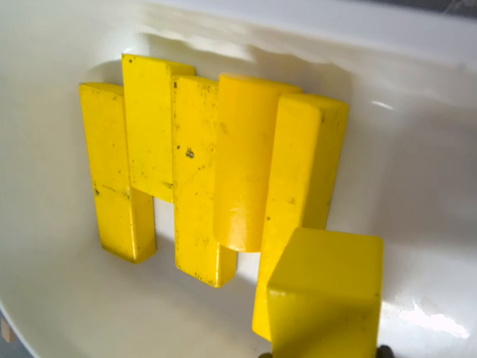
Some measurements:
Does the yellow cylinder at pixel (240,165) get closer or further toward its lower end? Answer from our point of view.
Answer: further
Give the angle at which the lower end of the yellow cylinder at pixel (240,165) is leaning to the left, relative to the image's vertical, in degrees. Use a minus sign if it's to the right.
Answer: 6
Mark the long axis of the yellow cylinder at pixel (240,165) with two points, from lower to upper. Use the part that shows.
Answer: (232,251) and (249,76)
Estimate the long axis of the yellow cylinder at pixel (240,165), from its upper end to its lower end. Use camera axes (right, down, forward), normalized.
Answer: x=-0.10, y=0.92, z=0.37
